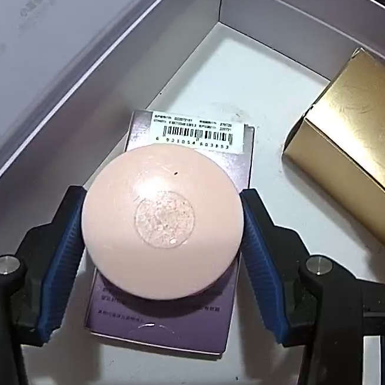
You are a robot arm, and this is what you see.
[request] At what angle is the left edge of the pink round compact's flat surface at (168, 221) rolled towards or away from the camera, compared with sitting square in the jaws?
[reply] 0 degrees
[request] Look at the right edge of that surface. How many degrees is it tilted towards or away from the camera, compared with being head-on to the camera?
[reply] 2 degrees away
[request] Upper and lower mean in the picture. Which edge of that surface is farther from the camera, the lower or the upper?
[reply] upper
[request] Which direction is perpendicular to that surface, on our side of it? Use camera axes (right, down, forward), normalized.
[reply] x=0.09, y=-0.35, z=-0.93
